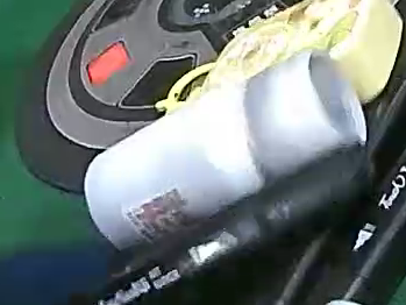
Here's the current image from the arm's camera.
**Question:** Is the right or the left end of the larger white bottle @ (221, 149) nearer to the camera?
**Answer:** the right end

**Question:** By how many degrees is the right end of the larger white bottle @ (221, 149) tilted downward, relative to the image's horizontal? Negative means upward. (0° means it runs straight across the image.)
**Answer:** -26

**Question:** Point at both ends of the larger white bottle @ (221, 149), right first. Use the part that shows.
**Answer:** (354, 86) and (88, 213)

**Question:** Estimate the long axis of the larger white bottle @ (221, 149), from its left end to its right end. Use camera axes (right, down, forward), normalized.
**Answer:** [0.81, -0.39, -0.45]

